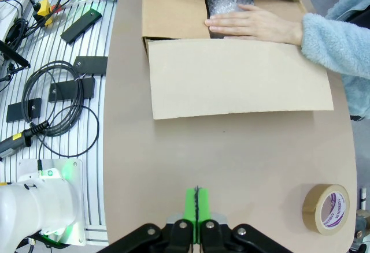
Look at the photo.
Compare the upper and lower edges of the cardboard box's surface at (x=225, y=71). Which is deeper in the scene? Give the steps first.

Normal (right, down, forward): x=0.04, y=-0.19, z=-0.98
Result: the upper edge

